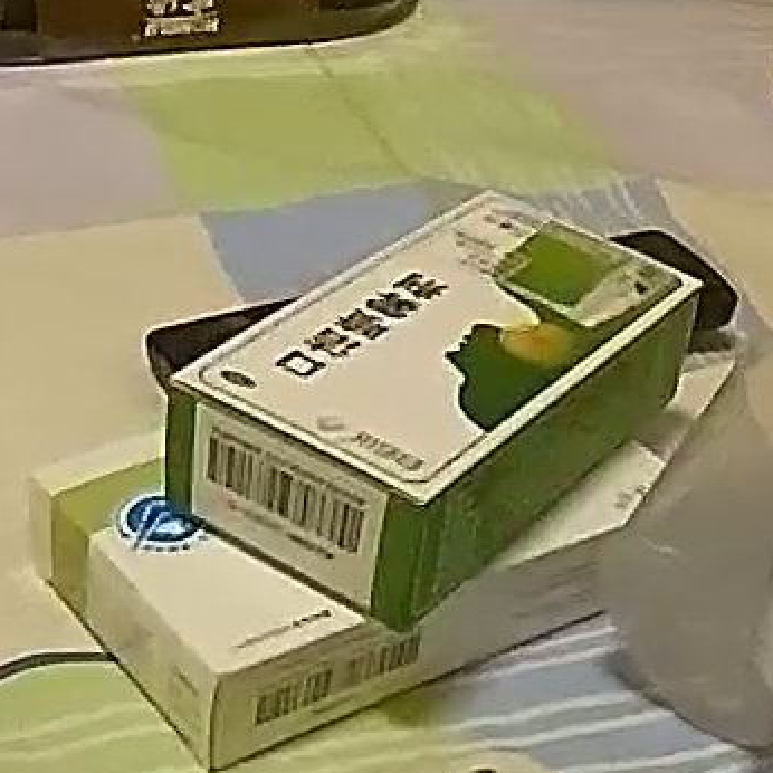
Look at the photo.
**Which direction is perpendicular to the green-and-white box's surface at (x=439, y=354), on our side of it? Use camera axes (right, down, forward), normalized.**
[0.13, -0.83, -0.55]

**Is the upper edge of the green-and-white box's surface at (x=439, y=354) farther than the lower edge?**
yep

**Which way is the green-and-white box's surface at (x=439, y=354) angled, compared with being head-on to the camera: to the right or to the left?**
to the right

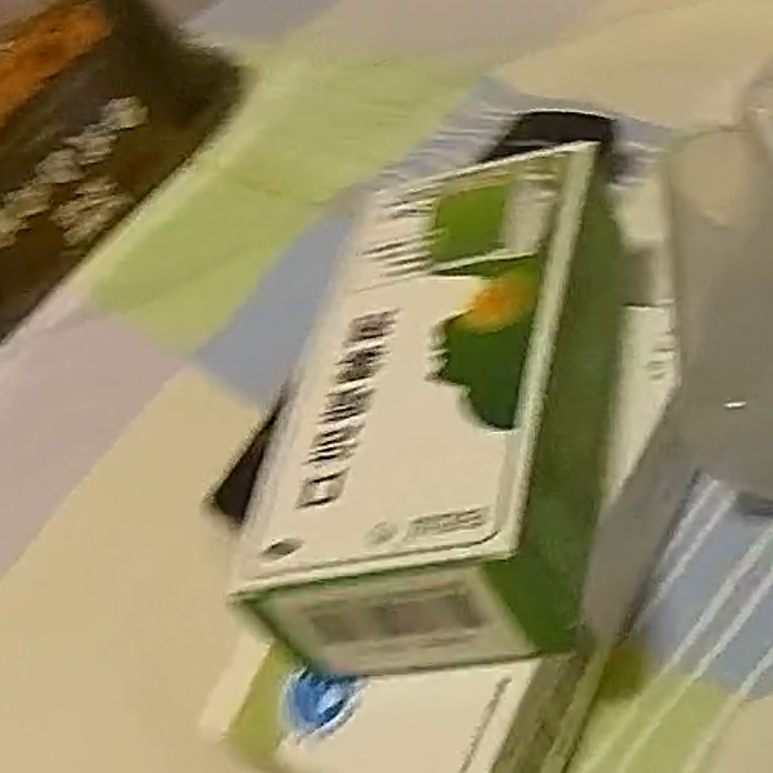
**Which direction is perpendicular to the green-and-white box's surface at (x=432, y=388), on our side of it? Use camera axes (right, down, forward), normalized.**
[-0.42, -0.68, -0.60]

